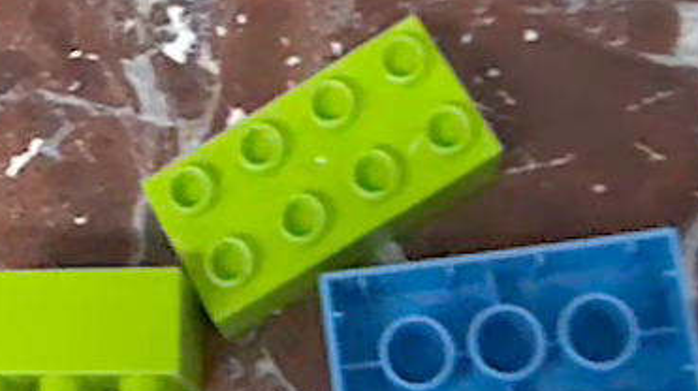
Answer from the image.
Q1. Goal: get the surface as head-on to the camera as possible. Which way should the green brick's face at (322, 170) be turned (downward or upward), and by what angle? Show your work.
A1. Normal (right, down, forward): (-0.01, -0.25, -0.97)
Result: Turn it 16° down.

